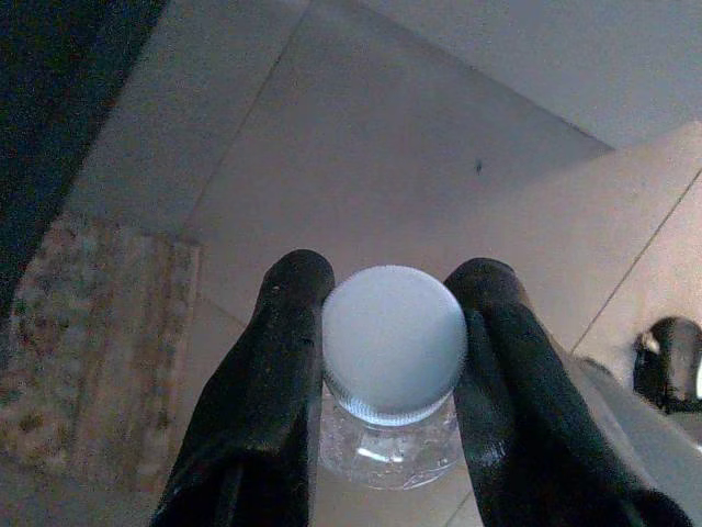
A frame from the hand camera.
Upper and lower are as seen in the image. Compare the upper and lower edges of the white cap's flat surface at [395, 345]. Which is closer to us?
Lower
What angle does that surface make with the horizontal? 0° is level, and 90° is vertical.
28°
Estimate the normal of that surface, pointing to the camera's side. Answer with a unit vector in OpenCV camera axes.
(-0.05, -0.40, -0.91)
